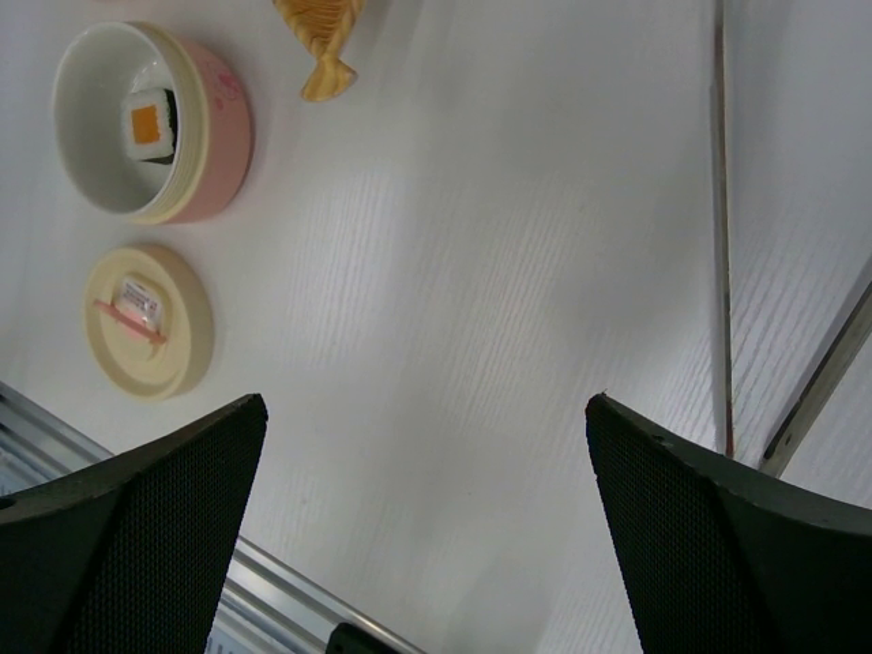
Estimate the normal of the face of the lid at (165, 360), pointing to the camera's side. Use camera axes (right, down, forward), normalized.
[-0.43, 0.20, -0.88]
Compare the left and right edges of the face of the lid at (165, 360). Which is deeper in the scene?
Left.
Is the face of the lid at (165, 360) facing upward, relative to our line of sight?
No.
